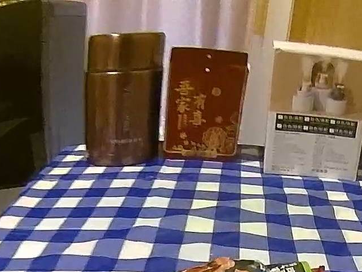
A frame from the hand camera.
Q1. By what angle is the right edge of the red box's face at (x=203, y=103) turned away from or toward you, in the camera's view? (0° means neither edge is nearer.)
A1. 5° toward me

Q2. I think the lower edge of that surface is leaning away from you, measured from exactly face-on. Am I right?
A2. Yes

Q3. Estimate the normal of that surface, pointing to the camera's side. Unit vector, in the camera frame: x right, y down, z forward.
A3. x=-0.13, y=0.24, z=-0.96

